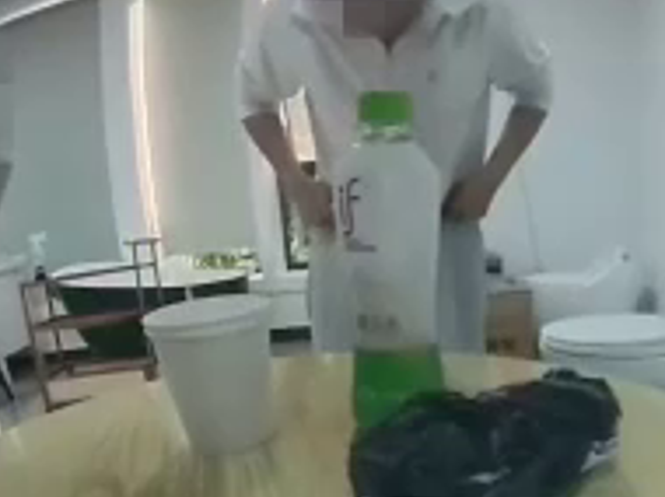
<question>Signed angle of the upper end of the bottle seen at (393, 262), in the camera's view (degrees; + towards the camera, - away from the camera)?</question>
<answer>7</answer>
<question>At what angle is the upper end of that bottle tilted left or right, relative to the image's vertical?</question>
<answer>2 degrees left</answer>
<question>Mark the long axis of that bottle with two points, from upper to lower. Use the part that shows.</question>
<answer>(391, 92) and (402, 423)</answer>
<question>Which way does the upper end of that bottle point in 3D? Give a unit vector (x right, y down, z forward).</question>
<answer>x=-0.06, y=-1.00, z=-0.08</answer>
